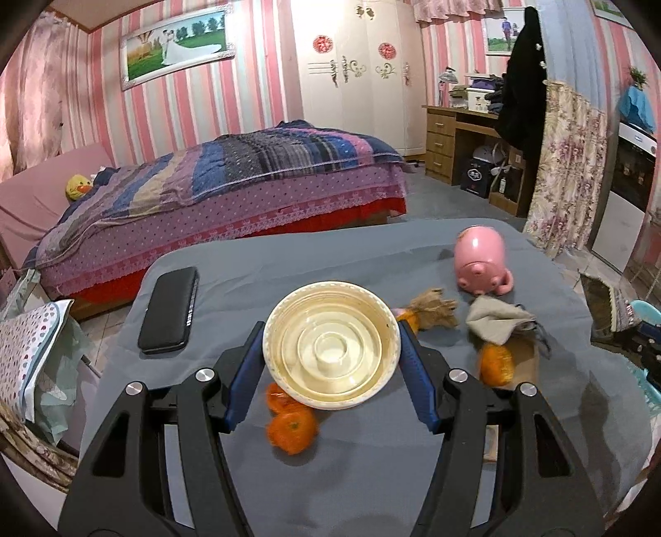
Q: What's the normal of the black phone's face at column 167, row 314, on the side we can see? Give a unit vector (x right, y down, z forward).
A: [-0.06, -0.76, -0.64]
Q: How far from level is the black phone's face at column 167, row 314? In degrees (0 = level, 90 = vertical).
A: 2°.
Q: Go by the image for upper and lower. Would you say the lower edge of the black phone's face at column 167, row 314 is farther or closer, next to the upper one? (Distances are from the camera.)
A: Closer.
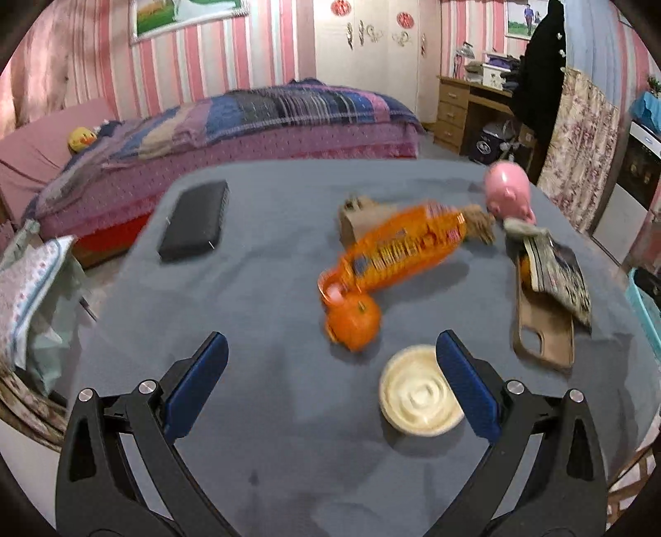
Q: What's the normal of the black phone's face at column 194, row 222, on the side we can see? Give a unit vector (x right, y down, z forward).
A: [0.00, -0.67, -0.74]
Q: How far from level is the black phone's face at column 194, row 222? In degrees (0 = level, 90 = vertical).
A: 2°.
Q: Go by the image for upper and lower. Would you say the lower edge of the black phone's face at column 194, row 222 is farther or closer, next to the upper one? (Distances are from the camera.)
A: Closer.
